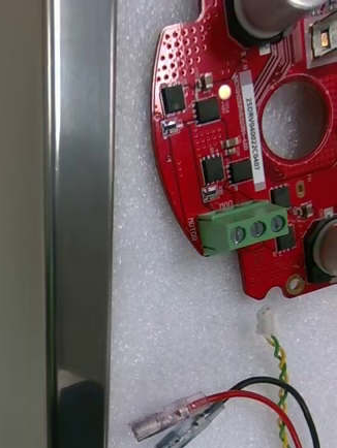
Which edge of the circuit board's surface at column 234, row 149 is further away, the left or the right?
right

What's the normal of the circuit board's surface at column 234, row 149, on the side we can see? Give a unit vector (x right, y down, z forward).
[0.39, 0.00, -0.92]

